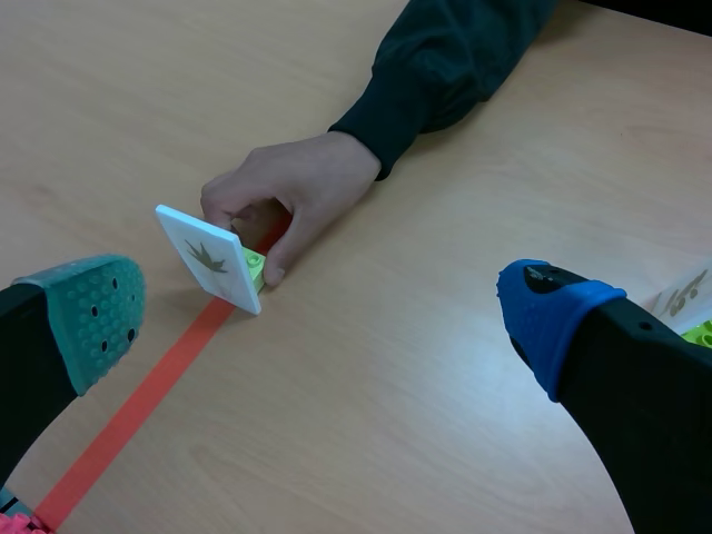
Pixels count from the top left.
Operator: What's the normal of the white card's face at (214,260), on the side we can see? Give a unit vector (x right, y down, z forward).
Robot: x=-0.43, y=0.76, z=-0.49
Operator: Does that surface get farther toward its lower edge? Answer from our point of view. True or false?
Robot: True.
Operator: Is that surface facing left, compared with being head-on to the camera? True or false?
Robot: True.
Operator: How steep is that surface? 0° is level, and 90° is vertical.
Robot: 86°.
